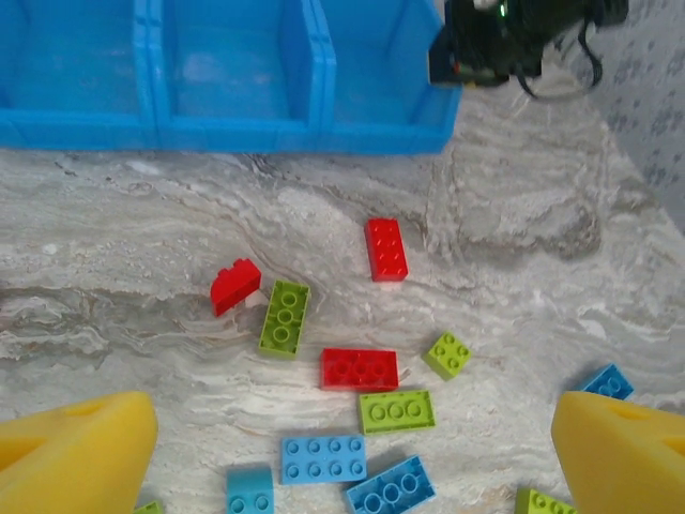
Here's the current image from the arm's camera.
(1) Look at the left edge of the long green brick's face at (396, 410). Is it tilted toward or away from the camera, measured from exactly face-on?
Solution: toward the camera
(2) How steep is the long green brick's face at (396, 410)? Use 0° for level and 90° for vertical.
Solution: 5°
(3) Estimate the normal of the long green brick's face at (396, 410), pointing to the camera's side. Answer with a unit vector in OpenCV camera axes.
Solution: x=0.24, y=-0.40, z=-0.89
